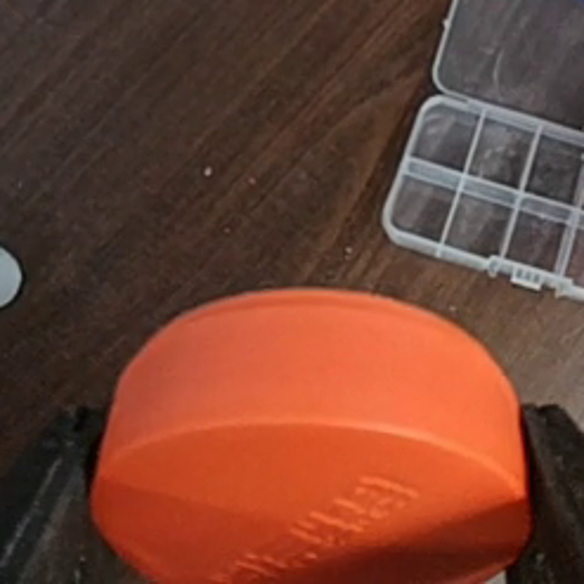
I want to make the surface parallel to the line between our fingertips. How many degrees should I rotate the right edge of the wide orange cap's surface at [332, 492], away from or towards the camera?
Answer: turn it away from the camera by 2 degrees
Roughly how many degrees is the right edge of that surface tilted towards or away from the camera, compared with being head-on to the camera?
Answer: towards the camera by 1 degree
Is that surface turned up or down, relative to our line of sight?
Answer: down
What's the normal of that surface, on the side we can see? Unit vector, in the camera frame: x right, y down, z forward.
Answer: (-0.05, 0.61, -0.79)
